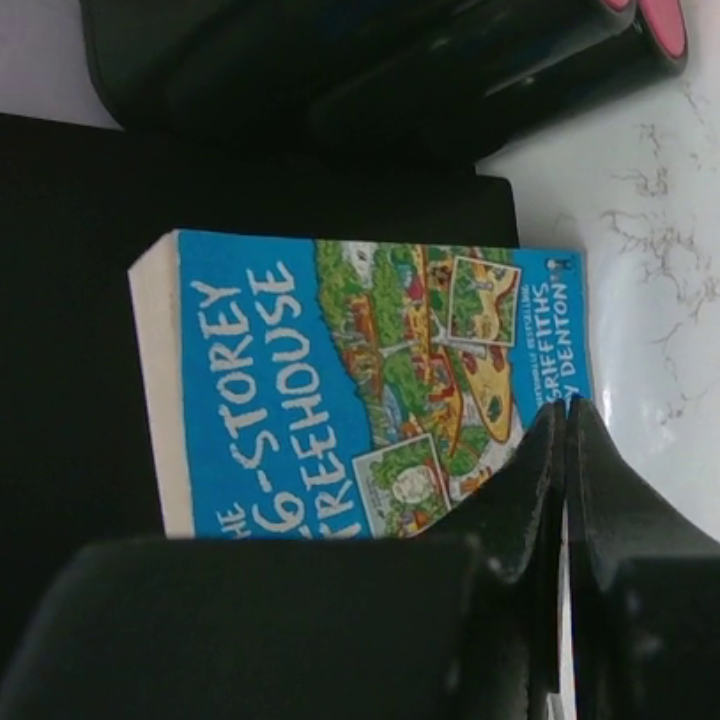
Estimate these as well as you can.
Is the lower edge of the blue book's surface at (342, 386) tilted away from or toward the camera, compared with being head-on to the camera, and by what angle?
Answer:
3° toward
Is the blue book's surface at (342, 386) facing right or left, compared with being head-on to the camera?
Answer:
right
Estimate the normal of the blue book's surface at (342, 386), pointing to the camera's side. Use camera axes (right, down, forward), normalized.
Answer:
[0.49, -0.08, -0.87]
